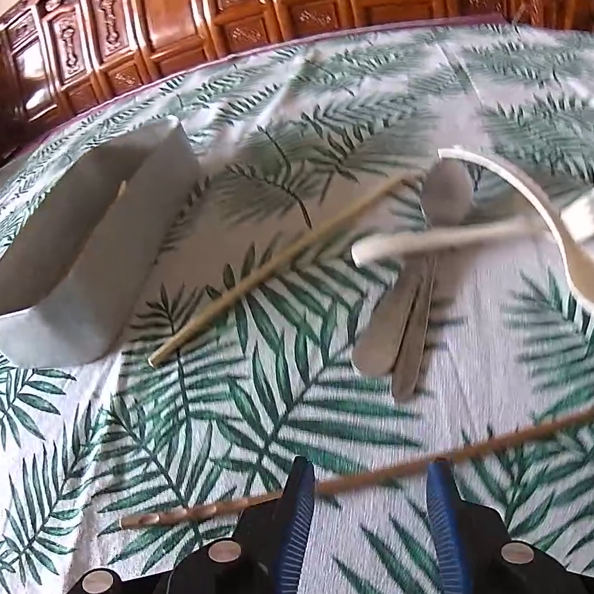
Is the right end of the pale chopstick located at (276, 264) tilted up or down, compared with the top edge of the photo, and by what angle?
36 degrees up
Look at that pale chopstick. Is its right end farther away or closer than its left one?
farther away
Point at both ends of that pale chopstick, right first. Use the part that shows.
(410, 174) and (149, 364)
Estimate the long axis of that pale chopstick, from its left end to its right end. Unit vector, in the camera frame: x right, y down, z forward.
[0.77, -0.59, 0.27]
